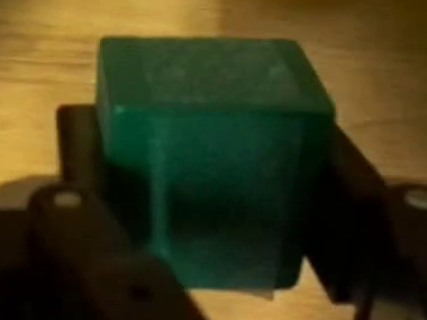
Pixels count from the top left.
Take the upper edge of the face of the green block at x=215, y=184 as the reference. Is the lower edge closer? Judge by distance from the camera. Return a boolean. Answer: False
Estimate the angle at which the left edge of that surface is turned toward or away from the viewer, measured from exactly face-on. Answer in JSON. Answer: {"direction": "toward", "degrees": 5}
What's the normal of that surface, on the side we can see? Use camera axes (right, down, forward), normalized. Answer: [0.08, 0.47, -0.88]
